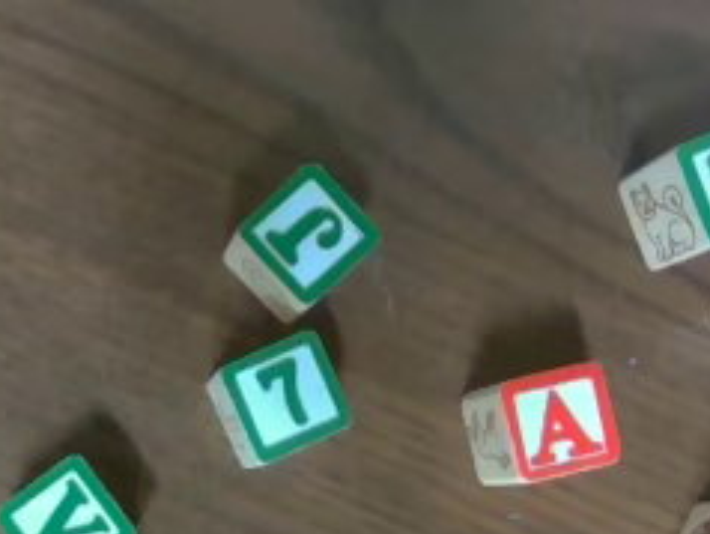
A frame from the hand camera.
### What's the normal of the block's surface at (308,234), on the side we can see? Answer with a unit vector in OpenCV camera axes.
(0.25, -0.23, -0.94)

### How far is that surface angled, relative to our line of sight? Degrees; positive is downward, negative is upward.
-16

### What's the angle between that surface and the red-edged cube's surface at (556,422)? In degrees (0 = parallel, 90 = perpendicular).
0°

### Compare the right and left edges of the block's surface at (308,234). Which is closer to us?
Left

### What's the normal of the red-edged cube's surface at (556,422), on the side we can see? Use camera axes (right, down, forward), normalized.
(0.24, -0.23, -0.94)

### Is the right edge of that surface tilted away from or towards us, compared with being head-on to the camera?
Away

